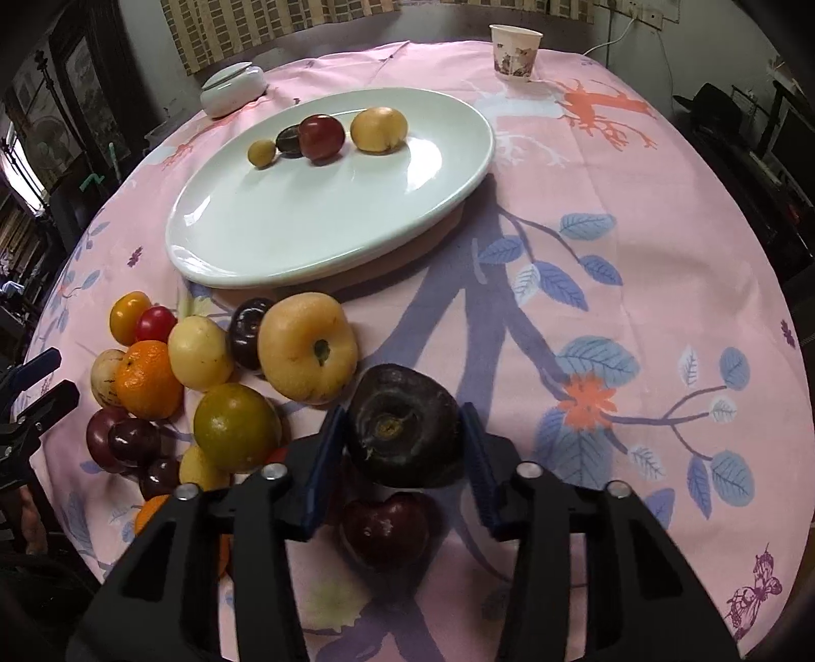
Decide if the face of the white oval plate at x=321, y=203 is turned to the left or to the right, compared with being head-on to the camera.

left

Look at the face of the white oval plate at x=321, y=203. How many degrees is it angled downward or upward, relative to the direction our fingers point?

42° up

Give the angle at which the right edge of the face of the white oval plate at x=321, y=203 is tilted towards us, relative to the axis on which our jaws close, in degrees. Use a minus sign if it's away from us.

8

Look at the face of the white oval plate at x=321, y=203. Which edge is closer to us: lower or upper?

lower

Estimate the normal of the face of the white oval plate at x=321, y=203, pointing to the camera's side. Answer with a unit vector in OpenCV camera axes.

[-0.12, -0.46, -0.88]

